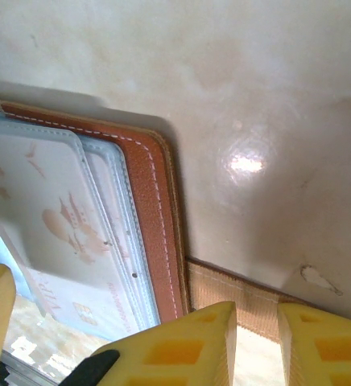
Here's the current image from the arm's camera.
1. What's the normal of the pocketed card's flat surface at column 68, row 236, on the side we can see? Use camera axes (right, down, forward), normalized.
(-0.52, 0.51, -0.68)
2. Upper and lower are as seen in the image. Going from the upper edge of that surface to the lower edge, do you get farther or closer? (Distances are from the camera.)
Farther.
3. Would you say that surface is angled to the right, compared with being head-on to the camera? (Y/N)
N
